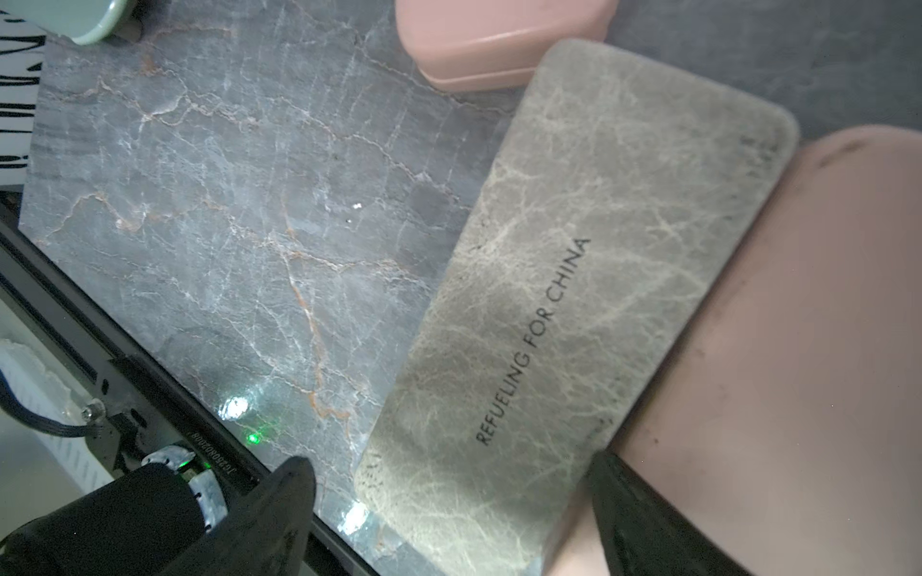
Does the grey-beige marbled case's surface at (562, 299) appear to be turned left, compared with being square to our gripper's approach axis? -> Yes.
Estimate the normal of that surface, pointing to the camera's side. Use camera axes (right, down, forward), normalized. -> (-0.28, 0.08, -0.96)
